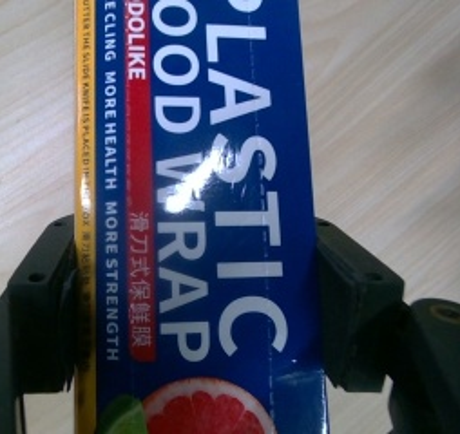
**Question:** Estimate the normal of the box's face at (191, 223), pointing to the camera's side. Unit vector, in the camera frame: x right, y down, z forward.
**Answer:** [0.26, -0.18, -0.95]

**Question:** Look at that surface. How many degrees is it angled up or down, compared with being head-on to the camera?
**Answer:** 9° up.

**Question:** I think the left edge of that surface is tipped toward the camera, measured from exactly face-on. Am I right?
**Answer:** Yes.

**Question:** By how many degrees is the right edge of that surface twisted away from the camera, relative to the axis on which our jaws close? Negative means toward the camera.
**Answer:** 4

